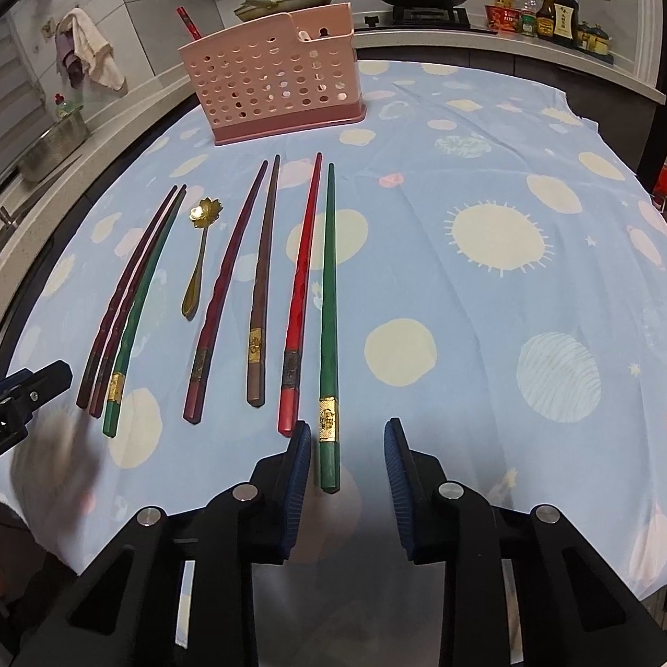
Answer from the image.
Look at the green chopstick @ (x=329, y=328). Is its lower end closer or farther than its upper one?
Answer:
Closer.
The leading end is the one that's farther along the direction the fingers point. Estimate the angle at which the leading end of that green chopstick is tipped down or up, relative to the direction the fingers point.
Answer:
46 degrees up.
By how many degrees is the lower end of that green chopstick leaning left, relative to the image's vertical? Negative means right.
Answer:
0
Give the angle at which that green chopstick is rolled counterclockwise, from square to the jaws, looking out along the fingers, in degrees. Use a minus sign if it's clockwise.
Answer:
2
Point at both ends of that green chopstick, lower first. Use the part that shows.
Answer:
(x=330, y=493) and (x=331, y=163)
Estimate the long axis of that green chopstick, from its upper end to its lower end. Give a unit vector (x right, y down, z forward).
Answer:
[0.00, 0.84, -0.54]
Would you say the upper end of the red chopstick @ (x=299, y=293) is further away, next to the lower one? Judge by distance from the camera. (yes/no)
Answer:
Yes.
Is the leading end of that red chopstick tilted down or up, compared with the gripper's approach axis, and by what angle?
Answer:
46 degrees up.
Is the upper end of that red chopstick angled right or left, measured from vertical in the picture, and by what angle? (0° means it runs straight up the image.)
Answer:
7 degrees right.
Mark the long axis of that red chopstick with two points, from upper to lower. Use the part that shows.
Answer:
(x=320, y=152) and (x=286, y=436)
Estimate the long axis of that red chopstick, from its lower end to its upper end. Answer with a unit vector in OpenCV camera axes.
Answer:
[0.03, -0.85, 0.53]
